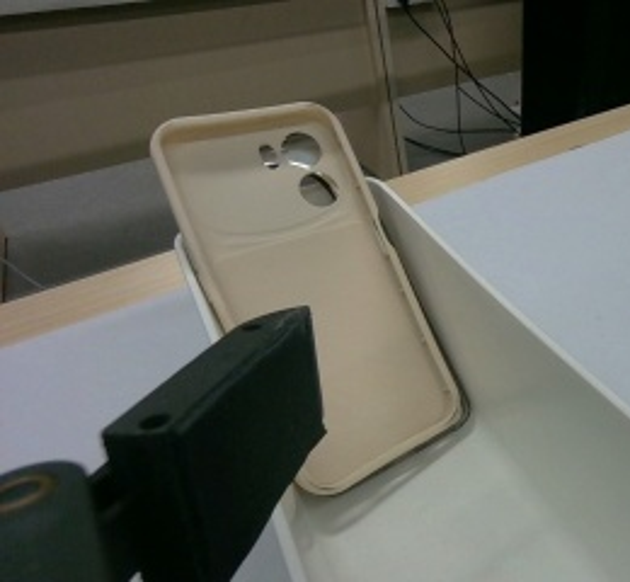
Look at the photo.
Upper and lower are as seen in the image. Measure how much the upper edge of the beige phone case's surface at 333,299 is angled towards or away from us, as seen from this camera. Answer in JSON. {"direction": "away", "degrees": 12}
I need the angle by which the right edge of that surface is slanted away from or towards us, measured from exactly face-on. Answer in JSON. {"direction": "away", "degrees": 5}
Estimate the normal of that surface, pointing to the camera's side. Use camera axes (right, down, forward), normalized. [0.05, -0.22, -0.97]
